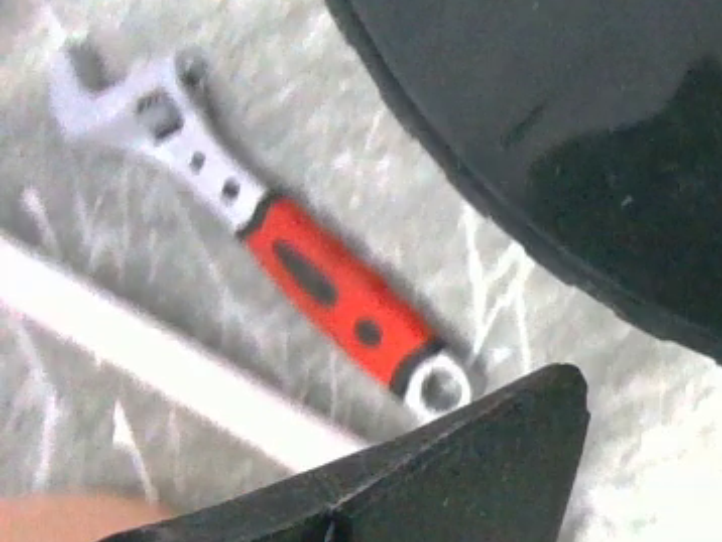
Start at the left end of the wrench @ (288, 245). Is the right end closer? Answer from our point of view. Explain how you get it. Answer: Ends: right (458, 411); left (76, 41)
Axis, left to right (right, down, forward): x=0.60, y=0.66, z=-0.45
Result: yes
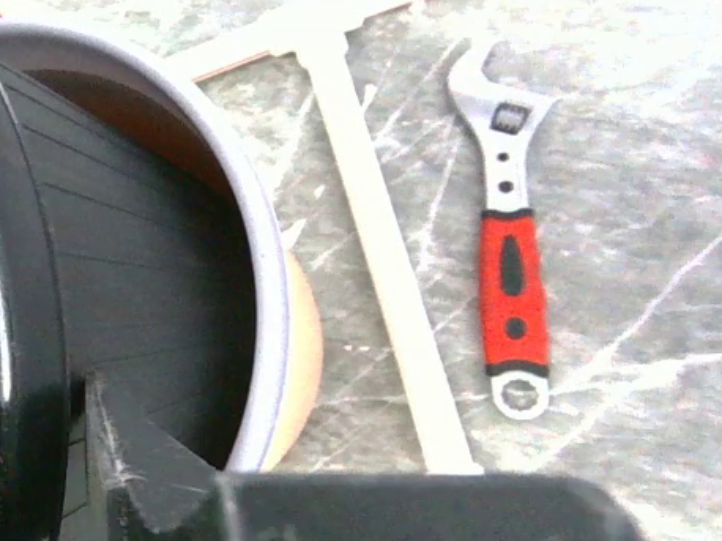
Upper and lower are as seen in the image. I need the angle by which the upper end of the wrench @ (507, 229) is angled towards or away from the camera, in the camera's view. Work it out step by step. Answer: Ends: upper (491, 37); lower (521, 418)
Axis, lower to upper (right, down, forward): x=-0.03, y=-0.97, z=0.24
Result: away from the camera by 17 degrees
